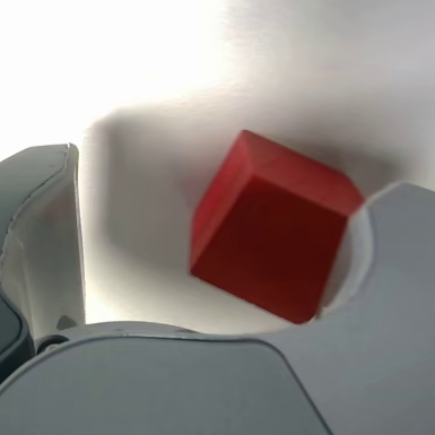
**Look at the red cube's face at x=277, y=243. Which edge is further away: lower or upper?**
the lower edge

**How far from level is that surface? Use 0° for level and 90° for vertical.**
3°

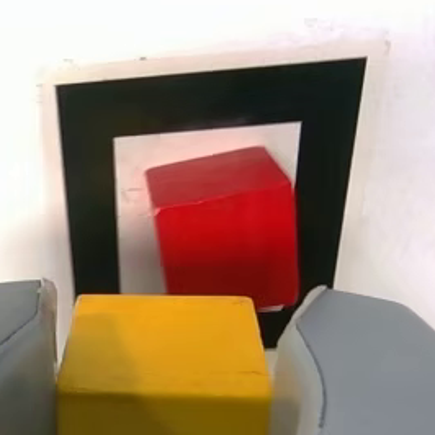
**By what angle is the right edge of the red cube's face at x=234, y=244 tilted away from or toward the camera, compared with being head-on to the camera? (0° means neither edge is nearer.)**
away from the camera by 12°

